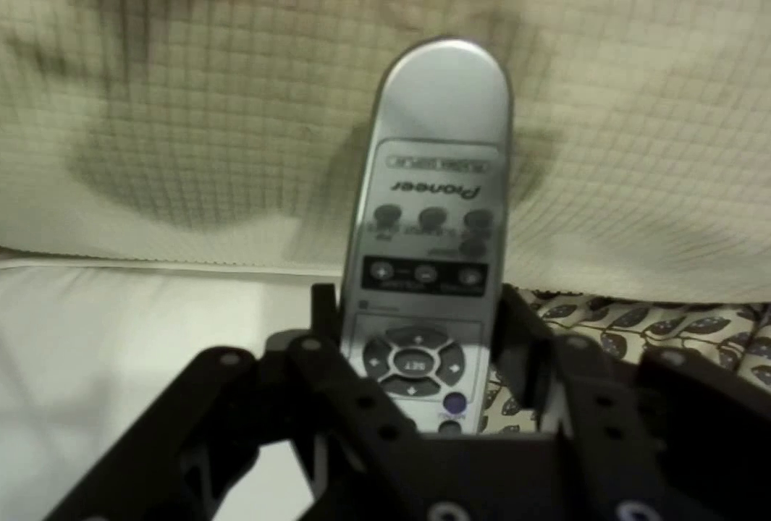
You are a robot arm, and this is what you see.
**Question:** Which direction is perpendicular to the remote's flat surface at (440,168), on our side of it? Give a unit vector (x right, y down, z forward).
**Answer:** (0.10, 0.14, -0.99)

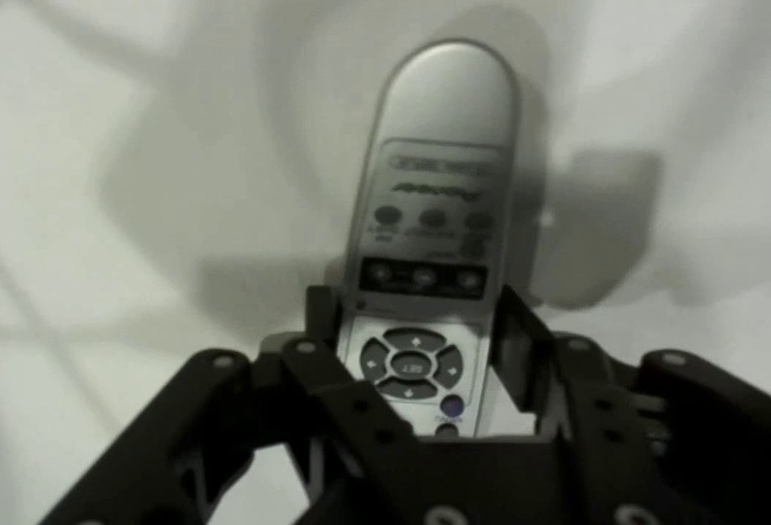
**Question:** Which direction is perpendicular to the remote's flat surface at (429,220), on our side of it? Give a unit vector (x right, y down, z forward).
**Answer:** (0.09, 0.26, -0.96)

